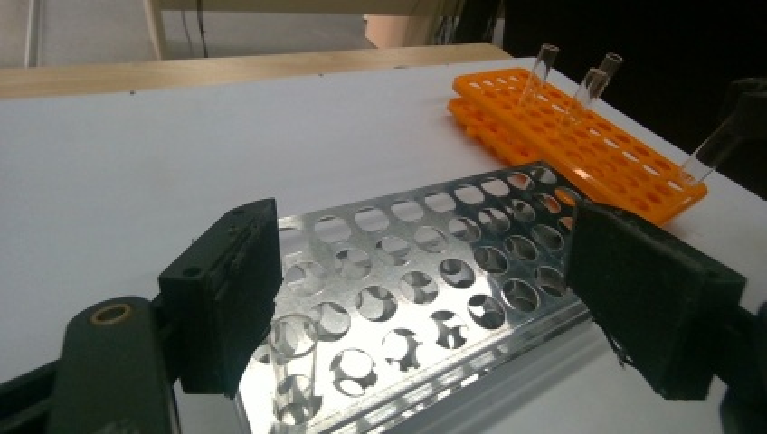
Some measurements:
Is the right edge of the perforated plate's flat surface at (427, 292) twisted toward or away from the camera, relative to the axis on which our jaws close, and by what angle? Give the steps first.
Normal (right, down, forward): [0.20, -0.68, -0.70]
Line between the fingertips: [1.00, 0.00, 0.00]
Result: 12 degrees away from the camera.
